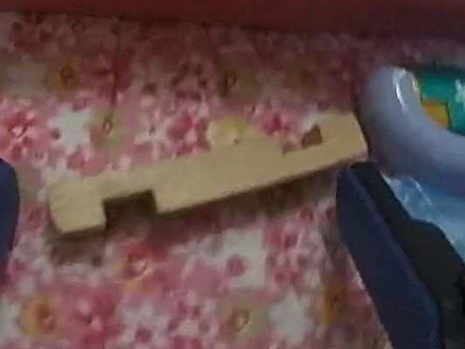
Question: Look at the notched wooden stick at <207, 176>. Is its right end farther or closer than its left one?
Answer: Farther.

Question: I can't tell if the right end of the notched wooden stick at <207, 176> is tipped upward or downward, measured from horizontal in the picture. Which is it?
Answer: Upward.

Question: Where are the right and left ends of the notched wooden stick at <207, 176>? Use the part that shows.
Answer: <365, 137> and <46, 205>

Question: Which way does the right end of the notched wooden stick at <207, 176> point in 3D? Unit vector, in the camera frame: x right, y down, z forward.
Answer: (0.95, -0.21, 0.22)

